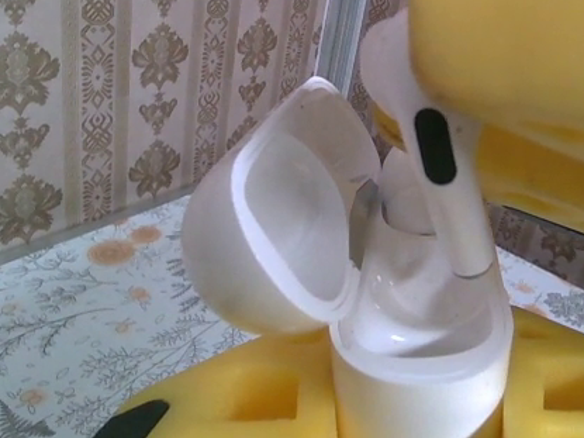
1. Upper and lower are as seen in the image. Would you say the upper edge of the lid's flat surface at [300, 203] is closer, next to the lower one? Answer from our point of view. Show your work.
Normal (right, down, forward): x=0.74, y=-0.47, z=-0.48
Result: Nope.
